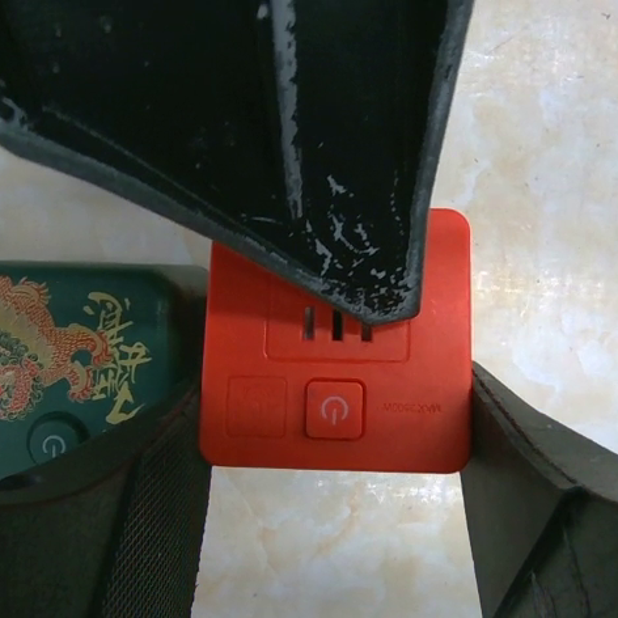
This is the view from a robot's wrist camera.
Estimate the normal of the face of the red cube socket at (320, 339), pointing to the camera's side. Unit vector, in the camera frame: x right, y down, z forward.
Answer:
x=-0.07, y=-0.16, z=-0.98
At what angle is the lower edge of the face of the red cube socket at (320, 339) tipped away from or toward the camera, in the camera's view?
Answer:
Toward the camera by 6°.
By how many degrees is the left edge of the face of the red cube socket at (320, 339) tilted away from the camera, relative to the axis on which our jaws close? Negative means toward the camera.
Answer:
1
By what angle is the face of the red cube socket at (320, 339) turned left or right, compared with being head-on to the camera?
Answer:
Left by 3°.
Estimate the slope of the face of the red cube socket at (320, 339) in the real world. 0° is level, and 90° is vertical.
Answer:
13°.
